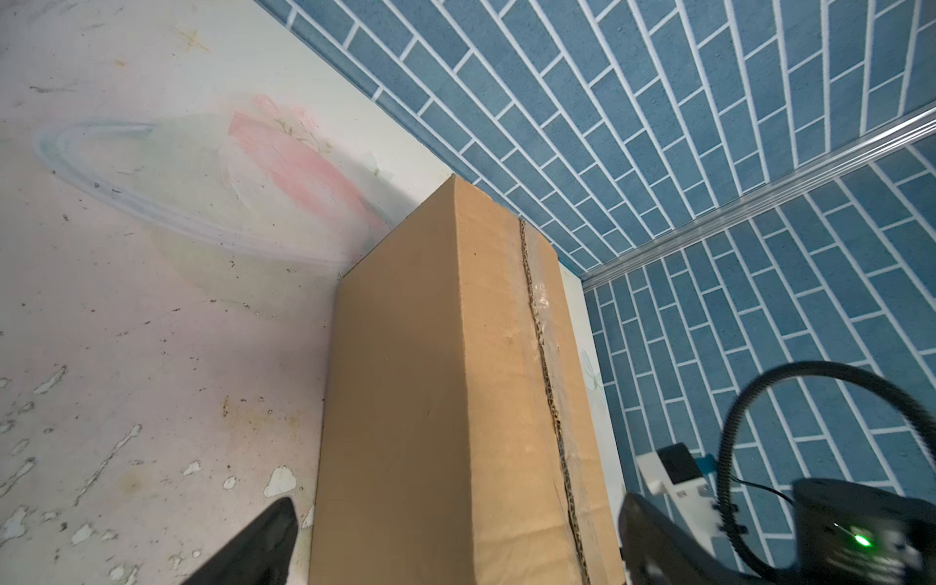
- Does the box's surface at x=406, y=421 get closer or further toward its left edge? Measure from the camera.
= further
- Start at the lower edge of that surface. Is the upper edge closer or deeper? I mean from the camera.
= deeper
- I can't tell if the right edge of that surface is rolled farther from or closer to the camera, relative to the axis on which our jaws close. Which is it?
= closer to the camera
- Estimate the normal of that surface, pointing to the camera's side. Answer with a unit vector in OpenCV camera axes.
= x=-0.72, y=-0.31, z=-0.62
